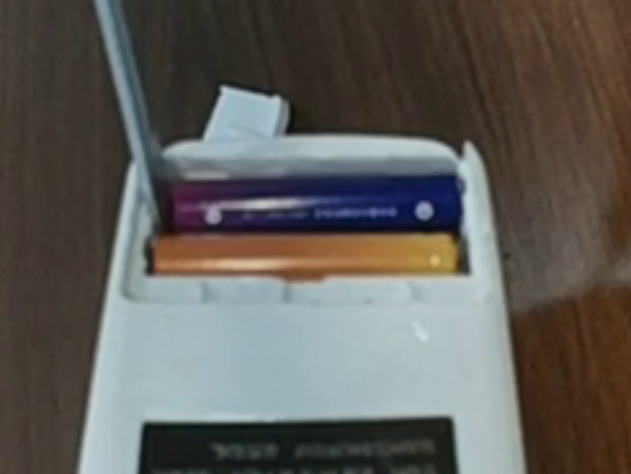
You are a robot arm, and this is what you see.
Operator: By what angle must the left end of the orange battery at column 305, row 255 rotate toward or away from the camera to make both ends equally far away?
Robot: 0 deg
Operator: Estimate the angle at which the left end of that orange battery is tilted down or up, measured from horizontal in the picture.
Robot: 0 deg
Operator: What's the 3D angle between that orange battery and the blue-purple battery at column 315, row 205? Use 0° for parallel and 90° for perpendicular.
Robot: 2 deg
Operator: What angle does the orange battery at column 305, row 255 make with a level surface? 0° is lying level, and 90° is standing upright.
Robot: 37 deg
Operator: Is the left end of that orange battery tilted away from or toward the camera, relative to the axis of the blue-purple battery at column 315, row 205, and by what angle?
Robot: 2 deg toward the camera
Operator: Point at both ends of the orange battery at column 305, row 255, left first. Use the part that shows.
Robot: column 153, row 254 and column 457, row 255
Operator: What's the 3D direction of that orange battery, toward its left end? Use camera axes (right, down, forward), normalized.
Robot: (-1.00, 0.00, 0.00)
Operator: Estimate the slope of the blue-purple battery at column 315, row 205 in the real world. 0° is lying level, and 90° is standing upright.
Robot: 34 deg
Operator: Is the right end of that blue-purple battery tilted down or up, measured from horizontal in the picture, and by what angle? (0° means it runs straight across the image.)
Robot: 1 deg up
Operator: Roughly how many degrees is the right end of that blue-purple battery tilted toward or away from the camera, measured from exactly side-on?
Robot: 2 deg toward the camera
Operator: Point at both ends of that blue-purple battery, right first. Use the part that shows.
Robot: column 459, row 203 and column 171, row 207
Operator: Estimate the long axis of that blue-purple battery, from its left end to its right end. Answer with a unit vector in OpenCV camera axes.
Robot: (1.00, -0.01, -0.03)
